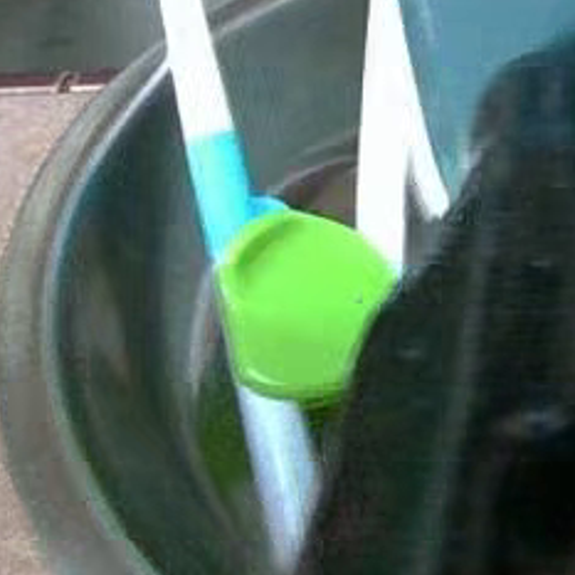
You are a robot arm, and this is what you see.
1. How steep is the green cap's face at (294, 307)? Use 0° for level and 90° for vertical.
11 degrees.
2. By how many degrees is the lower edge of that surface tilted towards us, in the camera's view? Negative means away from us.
28
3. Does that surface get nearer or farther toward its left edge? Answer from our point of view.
Farther.
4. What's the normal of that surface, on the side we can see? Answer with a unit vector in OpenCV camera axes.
[-0.21, -0.47, -0.86]
